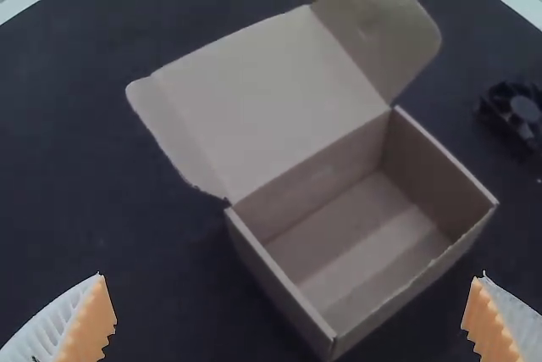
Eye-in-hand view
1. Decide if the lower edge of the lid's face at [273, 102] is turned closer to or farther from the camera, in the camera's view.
Closer to the camera.
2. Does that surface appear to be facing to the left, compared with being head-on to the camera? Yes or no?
No.
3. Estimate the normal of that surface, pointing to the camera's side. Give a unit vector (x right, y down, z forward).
[0.18, -0.29, -0.94]
